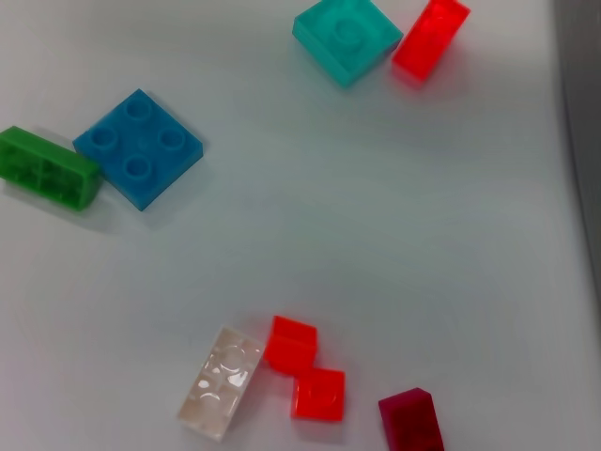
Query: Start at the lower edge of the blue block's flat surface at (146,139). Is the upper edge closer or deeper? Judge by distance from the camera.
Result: deeper
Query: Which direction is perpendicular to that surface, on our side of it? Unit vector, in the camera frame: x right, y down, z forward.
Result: (0.20, -0.32, -0.92)
